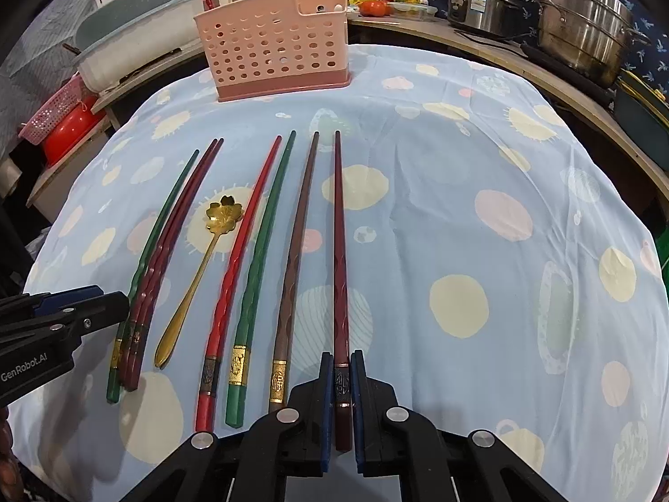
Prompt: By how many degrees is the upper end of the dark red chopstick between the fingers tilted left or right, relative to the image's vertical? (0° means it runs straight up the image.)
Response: 1 degree left

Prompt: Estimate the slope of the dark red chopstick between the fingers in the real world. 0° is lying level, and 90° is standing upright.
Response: 3 degrees

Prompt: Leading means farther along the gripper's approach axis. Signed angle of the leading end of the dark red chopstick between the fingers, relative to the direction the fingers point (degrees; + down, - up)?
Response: -45

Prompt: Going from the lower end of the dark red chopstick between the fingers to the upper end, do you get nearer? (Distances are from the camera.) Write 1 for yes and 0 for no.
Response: 0

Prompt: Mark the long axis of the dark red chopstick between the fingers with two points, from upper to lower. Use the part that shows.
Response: (337, 130) and (344, 451)

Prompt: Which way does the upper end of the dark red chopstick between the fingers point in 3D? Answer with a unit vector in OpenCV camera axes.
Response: x=-0.01, y=-0.78, z=0.63

